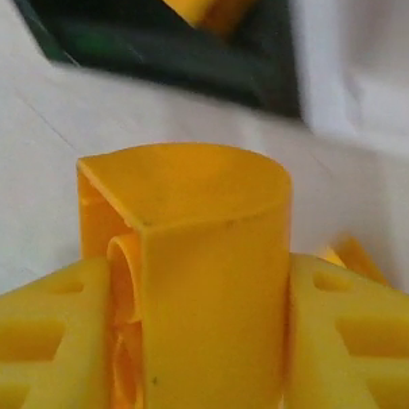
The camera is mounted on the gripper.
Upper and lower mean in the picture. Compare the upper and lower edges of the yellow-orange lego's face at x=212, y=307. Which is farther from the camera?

The lower edge.

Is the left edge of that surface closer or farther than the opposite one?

Closer.

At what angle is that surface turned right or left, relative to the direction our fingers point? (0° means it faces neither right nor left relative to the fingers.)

19° right.

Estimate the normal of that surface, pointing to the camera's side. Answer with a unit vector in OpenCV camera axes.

(0.32, 0.31, -0.89)

